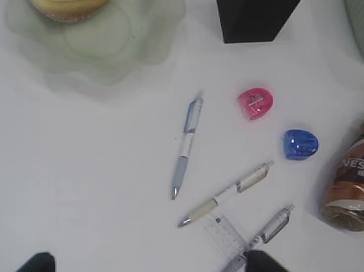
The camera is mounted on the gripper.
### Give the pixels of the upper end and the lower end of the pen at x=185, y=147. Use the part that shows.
x=198, y=92 and x=173, y=200

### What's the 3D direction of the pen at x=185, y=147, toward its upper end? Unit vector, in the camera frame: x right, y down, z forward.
x=0.21, y=-0.89, z=0.40

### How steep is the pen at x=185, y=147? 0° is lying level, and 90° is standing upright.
1 deg

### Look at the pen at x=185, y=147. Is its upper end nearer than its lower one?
nope

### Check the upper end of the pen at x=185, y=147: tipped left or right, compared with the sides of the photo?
right

